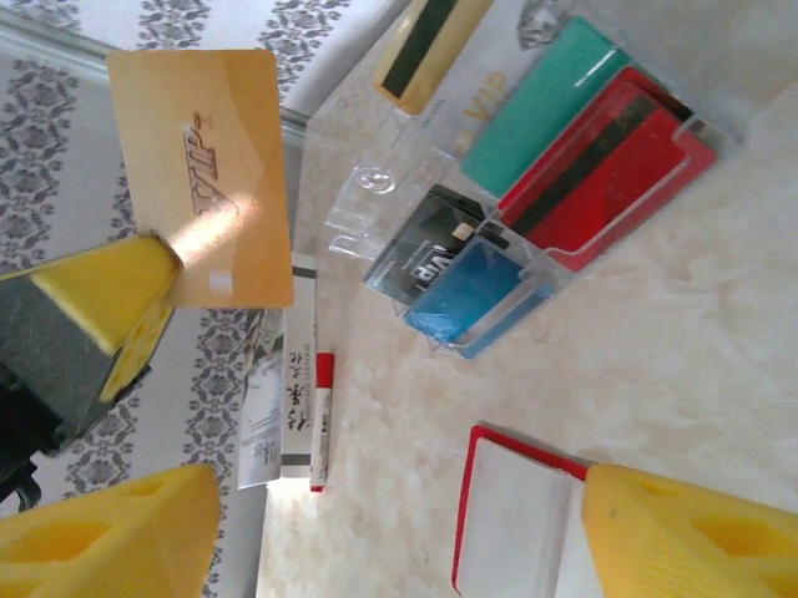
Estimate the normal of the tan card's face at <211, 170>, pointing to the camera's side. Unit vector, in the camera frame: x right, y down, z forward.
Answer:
[-0.02, 0.32, -0.95]
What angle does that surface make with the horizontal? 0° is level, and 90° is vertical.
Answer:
64 degrees
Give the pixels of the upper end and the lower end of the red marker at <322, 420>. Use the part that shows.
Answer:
<326, 352> and <317, 491>
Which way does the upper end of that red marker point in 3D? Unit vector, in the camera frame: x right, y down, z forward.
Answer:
[0.04, -0.97, 0.24]
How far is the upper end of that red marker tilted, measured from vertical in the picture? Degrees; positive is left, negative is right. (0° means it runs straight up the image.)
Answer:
-4
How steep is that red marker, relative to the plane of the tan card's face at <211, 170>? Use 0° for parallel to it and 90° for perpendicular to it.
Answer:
33 degrees
